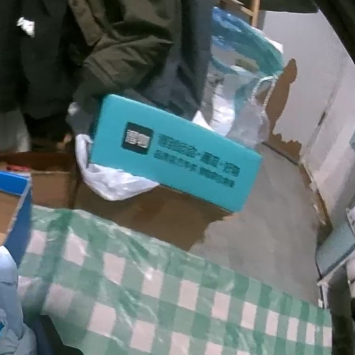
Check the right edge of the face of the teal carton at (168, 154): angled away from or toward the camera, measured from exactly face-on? Away from the camera.
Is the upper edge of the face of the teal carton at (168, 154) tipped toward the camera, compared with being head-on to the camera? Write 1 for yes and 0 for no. 1
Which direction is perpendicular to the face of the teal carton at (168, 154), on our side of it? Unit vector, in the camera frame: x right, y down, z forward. x=0.21, y=0.41, z=-0.89
